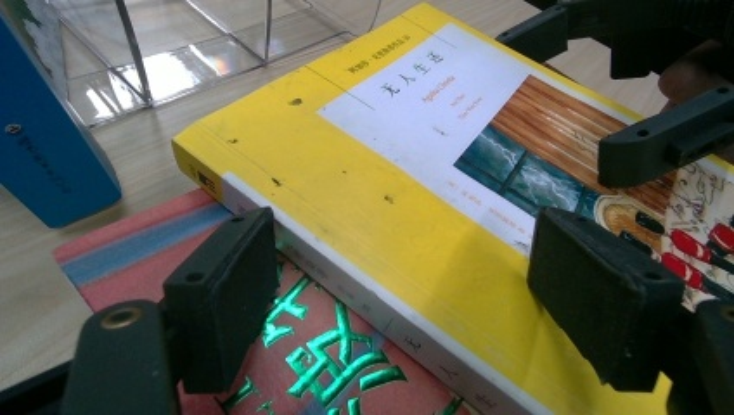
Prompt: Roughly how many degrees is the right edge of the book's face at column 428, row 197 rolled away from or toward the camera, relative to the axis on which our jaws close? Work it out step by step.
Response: Normal (right, down, forward): (0.19, -0.58, -0.79)
Line between the fingertips: (1.00, 0.00, 0.00)
Result: away by 11 deg

